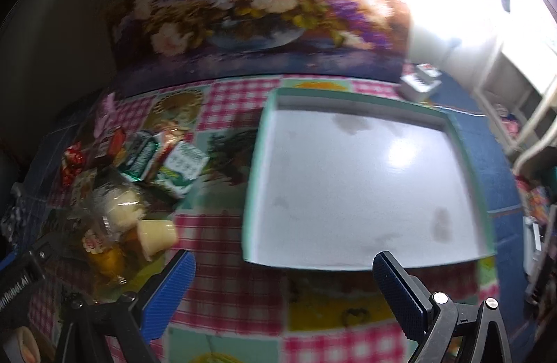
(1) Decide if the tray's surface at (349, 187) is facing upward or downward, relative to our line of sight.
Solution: upward
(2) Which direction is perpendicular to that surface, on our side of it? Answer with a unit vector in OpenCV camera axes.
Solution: (-0.04, -0.48, -0.87)
